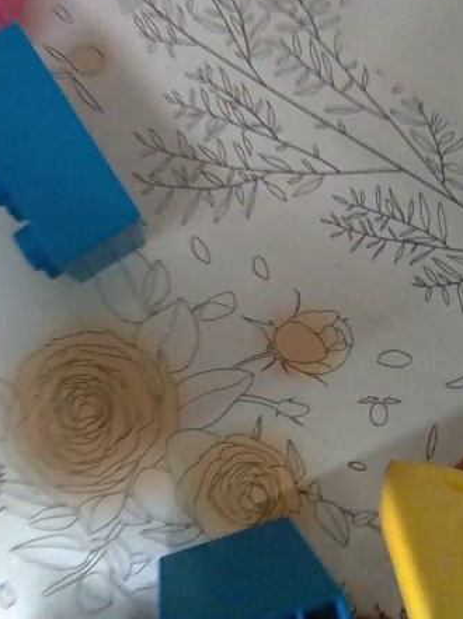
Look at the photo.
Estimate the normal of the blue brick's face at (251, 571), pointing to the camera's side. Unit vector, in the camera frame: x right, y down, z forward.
x=-0.31, y=-0.95, z=0.02
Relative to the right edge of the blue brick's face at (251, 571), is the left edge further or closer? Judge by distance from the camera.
further
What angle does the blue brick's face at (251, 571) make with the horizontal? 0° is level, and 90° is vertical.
89°
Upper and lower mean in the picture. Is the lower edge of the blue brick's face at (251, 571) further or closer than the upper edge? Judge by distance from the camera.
closer
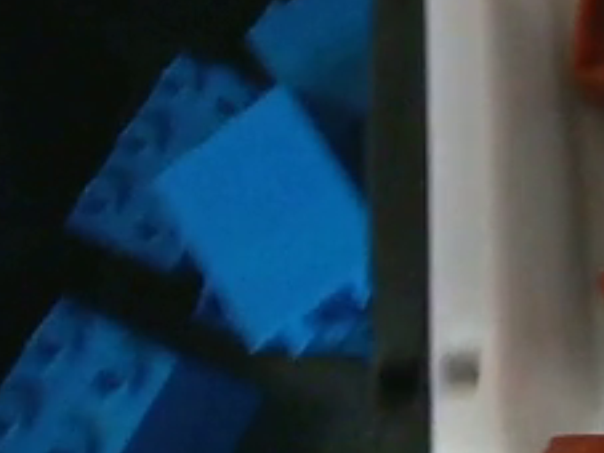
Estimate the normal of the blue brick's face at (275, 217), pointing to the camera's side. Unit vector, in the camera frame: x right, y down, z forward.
x=-0.46, y=0.00, z=-0.89
